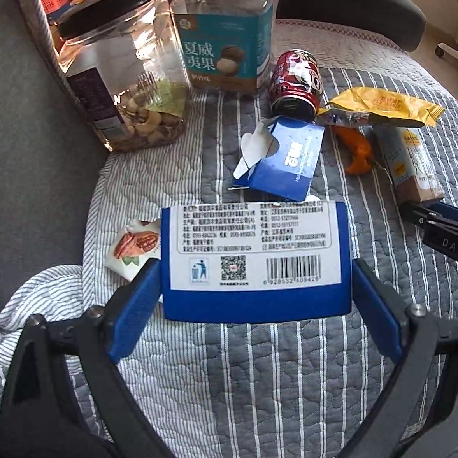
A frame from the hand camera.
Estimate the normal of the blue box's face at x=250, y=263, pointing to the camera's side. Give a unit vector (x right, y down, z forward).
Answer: x=-0.12, y=-0.11, z=-0.99
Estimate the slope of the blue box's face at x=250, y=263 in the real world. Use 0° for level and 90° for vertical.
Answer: 9°
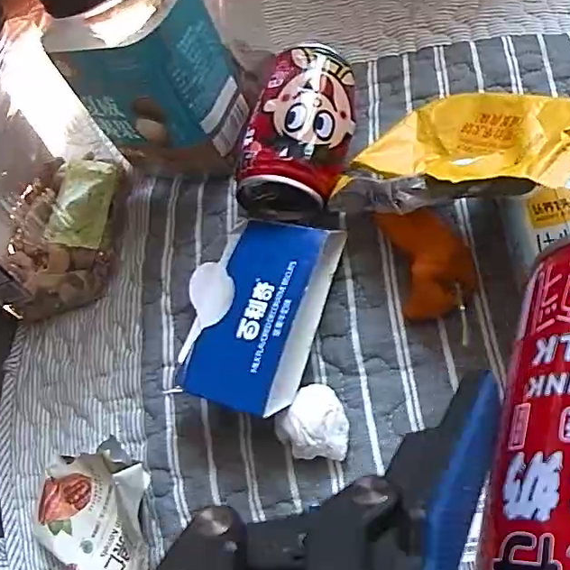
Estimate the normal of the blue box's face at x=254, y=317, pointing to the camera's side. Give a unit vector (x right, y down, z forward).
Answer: x=-0.40, y=-0.49, z=-0.77
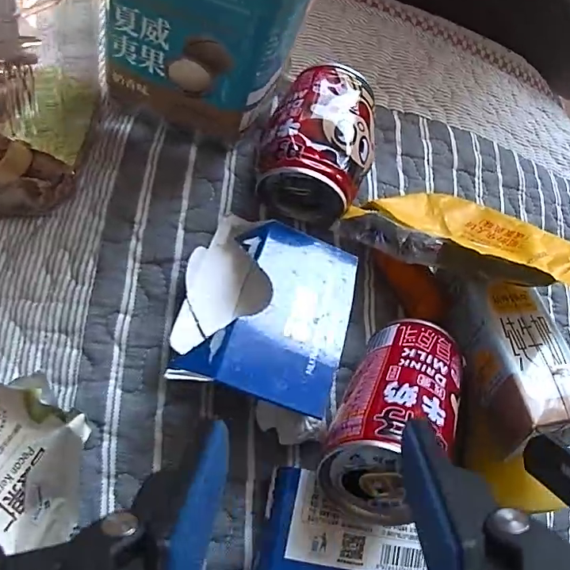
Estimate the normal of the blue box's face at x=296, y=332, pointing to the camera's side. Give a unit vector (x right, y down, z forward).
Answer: x=0.20, y=-0.53, z=-0.82
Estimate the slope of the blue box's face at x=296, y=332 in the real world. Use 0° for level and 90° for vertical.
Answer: 12°
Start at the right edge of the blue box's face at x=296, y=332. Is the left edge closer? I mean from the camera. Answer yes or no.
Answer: yes
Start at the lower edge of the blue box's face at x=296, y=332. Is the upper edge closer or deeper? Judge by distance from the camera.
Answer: deeper
